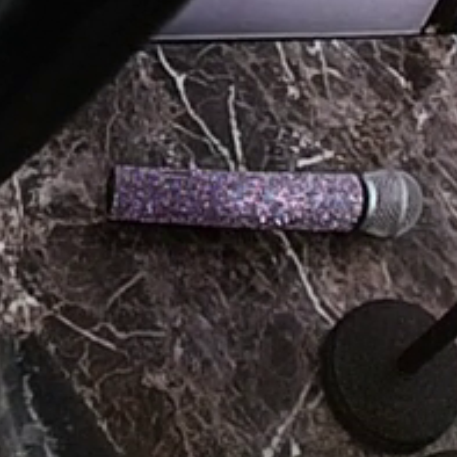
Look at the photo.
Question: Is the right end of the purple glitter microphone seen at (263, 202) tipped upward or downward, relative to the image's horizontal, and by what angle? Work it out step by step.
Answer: Ends: right (421, 205); left (106, 193)
Result: 2° down

